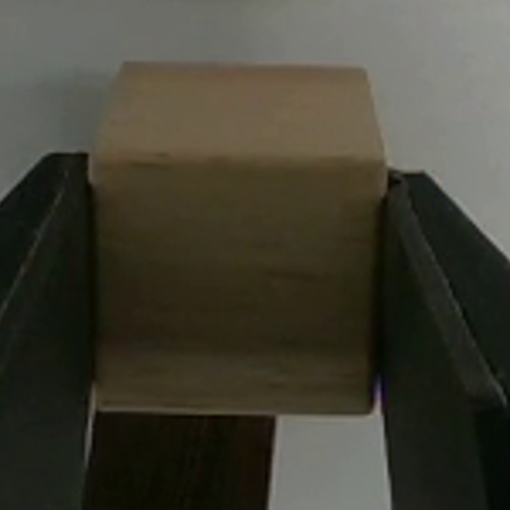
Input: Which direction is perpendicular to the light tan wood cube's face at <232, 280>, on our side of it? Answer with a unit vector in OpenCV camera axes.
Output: x=-0.02, y=0.40, z=-0.91
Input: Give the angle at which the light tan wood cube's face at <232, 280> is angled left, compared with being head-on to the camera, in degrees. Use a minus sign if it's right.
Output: 3
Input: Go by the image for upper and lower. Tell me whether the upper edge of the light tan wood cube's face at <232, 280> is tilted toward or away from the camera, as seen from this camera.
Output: toward the camera
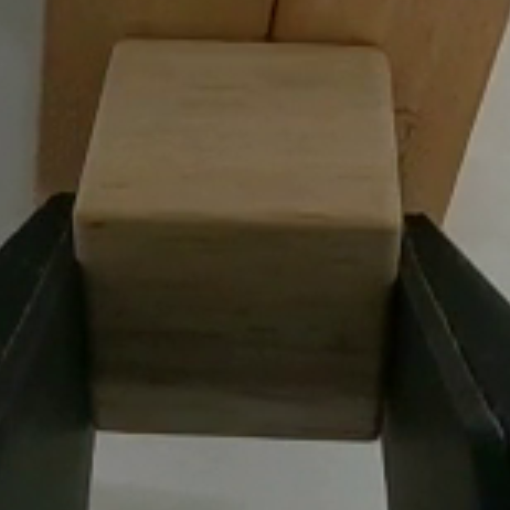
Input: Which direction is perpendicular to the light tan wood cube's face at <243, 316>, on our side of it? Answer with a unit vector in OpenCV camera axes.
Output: x=-0.04, y=0.62, z=-0.78
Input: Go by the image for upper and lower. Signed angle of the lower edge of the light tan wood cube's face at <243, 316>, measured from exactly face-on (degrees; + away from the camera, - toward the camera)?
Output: 41
